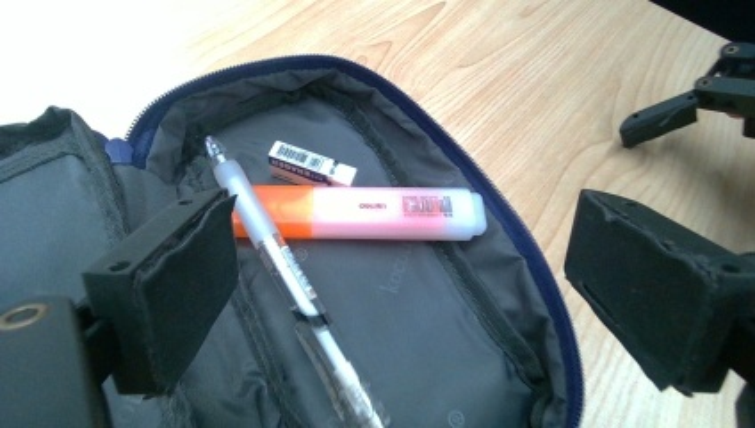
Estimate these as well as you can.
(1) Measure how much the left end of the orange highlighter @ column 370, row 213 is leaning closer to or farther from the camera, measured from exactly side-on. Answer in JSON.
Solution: {"direction": "closer", "degrees": 2}
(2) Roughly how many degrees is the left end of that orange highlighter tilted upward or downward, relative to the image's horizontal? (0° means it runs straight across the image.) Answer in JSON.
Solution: {"direction": "up", "degrees": 1}
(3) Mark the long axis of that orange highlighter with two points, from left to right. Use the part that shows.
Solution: column 252, row 211 and column 487, row 215
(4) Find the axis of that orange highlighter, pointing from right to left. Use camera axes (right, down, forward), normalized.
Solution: [-1.00, -0.02, -0.06]
